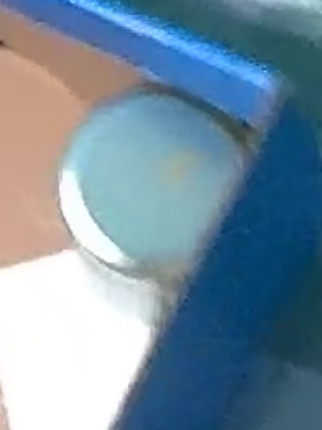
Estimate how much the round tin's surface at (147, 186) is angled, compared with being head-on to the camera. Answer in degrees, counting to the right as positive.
-2
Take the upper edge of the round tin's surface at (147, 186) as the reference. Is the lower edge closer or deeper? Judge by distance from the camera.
closer
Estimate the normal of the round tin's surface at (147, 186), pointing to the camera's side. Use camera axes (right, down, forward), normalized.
[-0.02, -0.28, -0.96]
